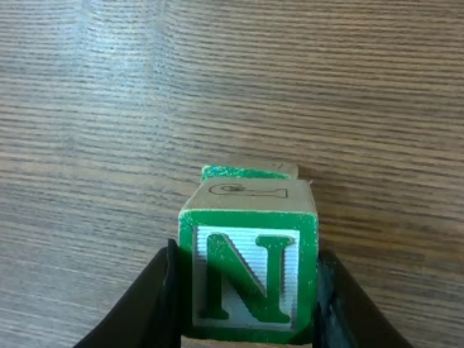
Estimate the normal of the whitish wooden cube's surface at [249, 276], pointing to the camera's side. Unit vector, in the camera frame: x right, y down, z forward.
[-0.13, 0.16, -0.98]
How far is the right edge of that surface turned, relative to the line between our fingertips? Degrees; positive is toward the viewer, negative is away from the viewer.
4
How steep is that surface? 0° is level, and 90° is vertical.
6°
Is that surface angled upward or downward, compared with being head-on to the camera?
downward
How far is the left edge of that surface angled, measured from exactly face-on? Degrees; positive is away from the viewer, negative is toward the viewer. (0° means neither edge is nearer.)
5
